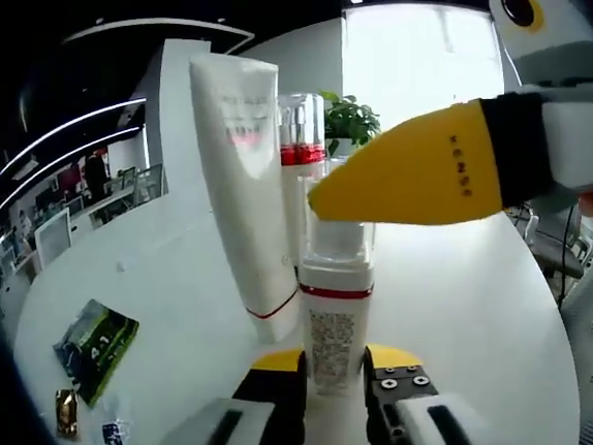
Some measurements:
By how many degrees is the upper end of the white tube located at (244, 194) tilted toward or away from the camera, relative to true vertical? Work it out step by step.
Ends: upper (232, 49); lower (282, 338)
Axis, lower to upper (right, down, forward): [-0.13, -0.93, -0.34]
Up: [-0.10, -0.92, -0.38]
Result: Away from the camera by 3°
